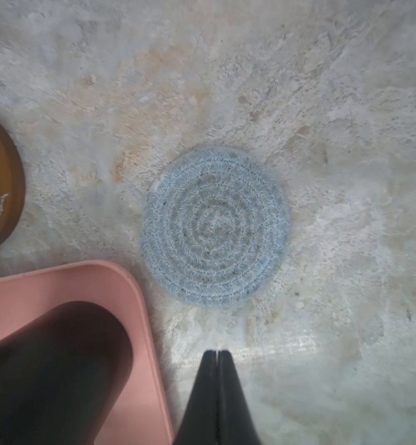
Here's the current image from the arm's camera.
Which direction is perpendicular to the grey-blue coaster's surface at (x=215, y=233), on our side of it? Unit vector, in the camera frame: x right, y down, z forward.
x=-0.13, y=0.14, z=-0.98
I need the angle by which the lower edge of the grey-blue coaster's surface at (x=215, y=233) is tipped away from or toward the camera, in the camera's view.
10° away
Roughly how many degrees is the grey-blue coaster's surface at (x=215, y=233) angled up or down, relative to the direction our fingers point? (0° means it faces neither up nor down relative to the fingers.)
19° up
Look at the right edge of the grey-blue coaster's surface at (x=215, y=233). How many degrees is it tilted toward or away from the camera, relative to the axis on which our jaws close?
4° toward
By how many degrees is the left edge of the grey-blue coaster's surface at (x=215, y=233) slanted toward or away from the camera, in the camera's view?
6° away
